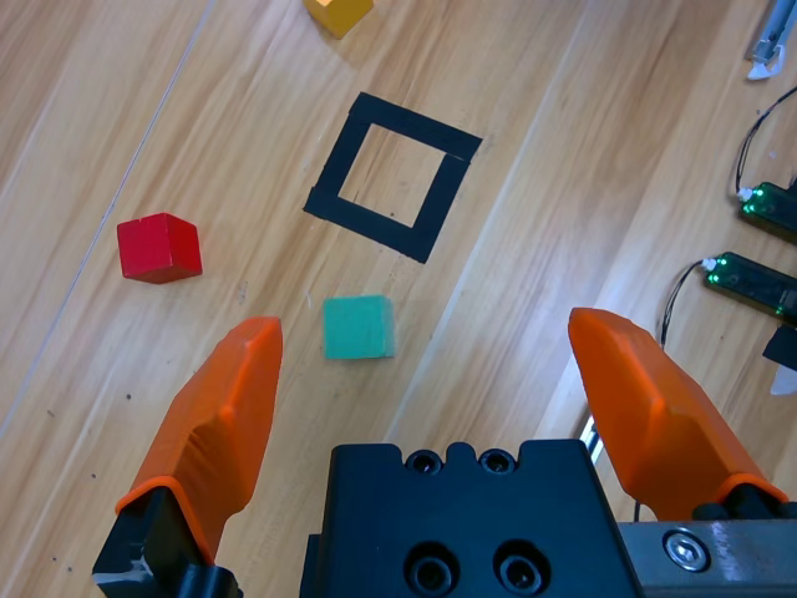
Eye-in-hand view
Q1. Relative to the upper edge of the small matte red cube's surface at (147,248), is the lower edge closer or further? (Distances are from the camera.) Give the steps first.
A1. Normal (right, down, forward): x=-0.16, y=-0.09, z=-0.98
Result: closer

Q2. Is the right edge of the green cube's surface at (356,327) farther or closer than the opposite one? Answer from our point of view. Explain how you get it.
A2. Normal (right, down, forward): x=-0.17, y=-0.10, z=-0.98
Result: closer

